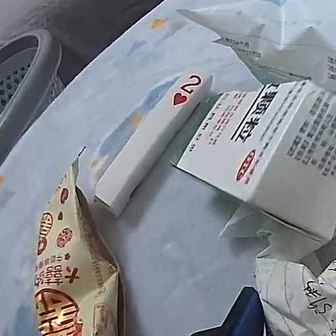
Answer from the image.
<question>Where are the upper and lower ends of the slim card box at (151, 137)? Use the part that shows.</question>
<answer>(204, 70) and (103, 207)</answer>
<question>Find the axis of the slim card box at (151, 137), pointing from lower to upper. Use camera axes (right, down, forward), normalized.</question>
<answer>(0.55, -0.78, 0.28)</answer>
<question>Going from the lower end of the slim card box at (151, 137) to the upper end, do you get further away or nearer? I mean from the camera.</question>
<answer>further away</answer>
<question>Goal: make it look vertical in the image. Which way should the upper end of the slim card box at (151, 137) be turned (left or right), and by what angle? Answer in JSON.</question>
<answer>{"turn": "left", "degrees": 36}</answer>
